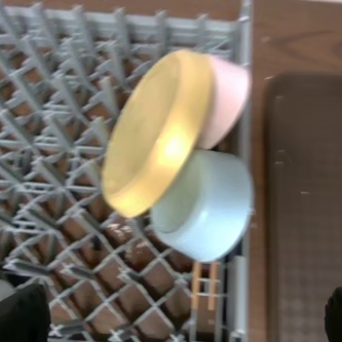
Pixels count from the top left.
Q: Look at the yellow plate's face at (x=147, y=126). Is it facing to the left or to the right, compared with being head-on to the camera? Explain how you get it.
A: Normal (right, down, forward): x=-0.82, y=-0.37, z=-0.43
Result: Left.
